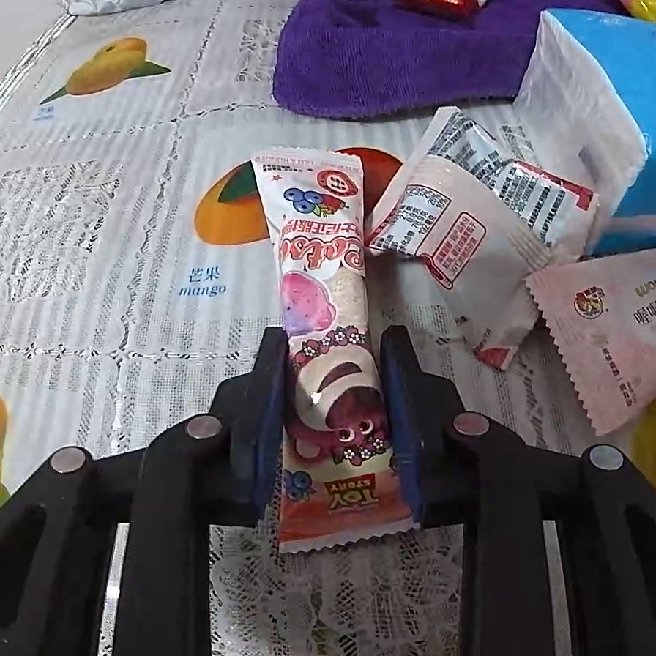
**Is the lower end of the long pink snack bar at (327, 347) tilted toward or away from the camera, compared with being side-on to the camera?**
Toward

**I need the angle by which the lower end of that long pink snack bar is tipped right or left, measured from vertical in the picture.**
Right by 6 degrees

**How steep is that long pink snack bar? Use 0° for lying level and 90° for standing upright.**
8 degrees

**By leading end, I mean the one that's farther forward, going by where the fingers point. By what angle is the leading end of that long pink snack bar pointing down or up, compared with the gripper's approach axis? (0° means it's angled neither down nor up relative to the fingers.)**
Up by 44 degrees

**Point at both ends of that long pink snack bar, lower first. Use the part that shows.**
(348, 547) and (308, 145)

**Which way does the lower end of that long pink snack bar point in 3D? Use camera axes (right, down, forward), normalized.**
(0.09, 0.95, -0.31)

